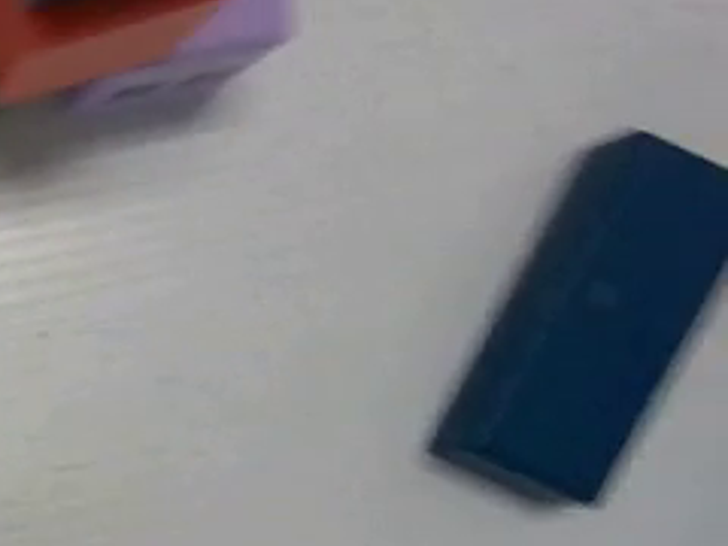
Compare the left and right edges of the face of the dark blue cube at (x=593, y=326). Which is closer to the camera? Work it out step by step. Normal (right, down, forward): x=0.41, y=-0.10, z=-0.91
Result: Left
